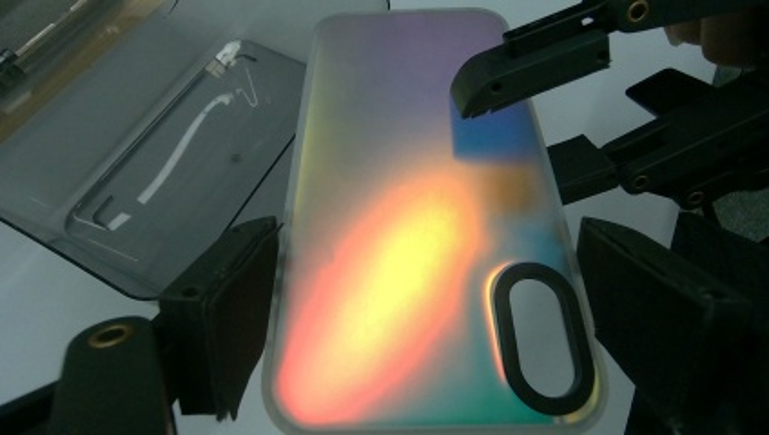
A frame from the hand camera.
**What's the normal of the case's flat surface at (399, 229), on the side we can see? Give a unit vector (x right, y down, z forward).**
[-0.02, -0.50, -0.87]

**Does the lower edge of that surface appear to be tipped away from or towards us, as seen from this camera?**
towards

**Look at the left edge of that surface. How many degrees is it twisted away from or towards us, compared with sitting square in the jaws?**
away by 1°

